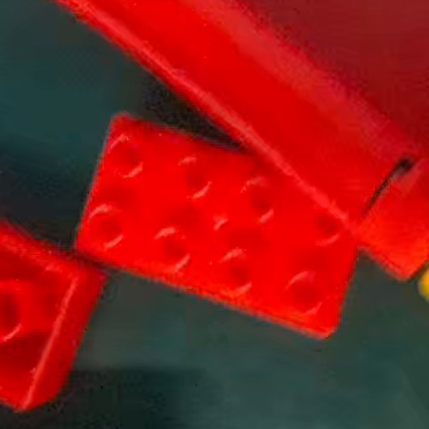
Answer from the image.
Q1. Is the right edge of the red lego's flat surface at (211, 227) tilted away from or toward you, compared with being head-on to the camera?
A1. toward me

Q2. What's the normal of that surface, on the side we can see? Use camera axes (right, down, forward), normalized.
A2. x=-0.22, y=-0.03, z=-0.98

